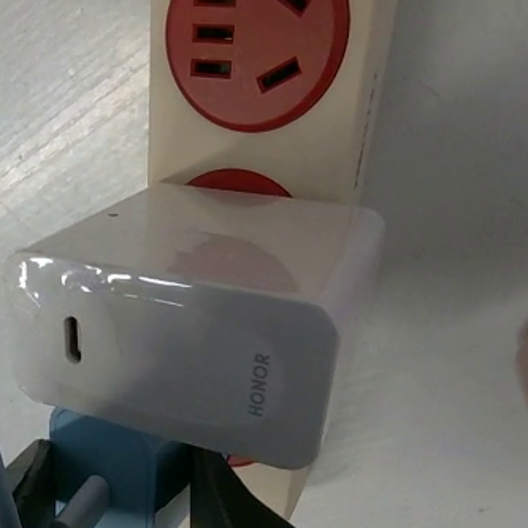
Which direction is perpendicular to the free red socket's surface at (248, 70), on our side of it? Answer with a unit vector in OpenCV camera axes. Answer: [-0.19, 0.35, -0.92]
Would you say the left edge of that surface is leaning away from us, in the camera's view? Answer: Yes.
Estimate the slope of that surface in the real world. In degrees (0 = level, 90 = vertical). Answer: 4°.
